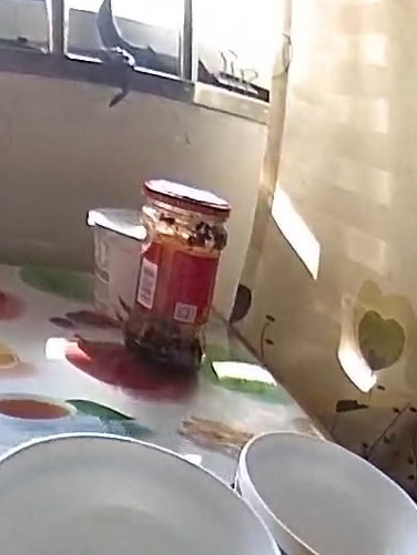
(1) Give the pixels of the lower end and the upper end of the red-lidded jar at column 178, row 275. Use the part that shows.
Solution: column 161, row 363 and column 190, row 186
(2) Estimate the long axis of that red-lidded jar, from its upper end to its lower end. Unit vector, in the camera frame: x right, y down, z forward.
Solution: x=-0.24, y=0.94, z=0.23
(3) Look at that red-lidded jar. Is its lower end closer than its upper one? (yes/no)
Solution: No
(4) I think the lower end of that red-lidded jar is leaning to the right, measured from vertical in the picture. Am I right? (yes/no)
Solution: No
